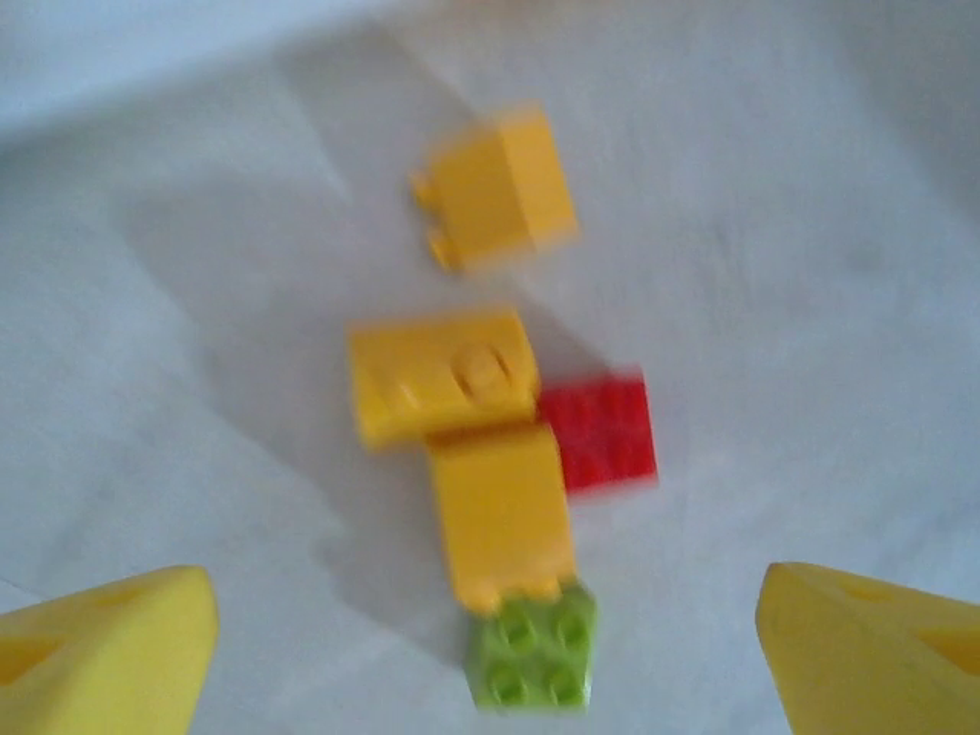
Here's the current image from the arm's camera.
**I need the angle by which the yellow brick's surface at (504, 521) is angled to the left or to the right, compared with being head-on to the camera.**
12 degrees right.

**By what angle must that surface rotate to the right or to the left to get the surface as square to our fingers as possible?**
Turn it 11 degrees left.

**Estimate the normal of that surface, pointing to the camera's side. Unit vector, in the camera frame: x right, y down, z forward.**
x=0.18, y=0.02, z=-0.98

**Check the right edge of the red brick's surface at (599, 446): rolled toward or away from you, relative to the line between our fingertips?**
Away.

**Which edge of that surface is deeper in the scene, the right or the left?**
Right.

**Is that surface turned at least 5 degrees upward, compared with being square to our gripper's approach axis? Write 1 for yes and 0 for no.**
1

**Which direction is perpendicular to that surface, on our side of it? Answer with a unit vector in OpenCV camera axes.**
x=0.25, y=-0.02, z=-0.97

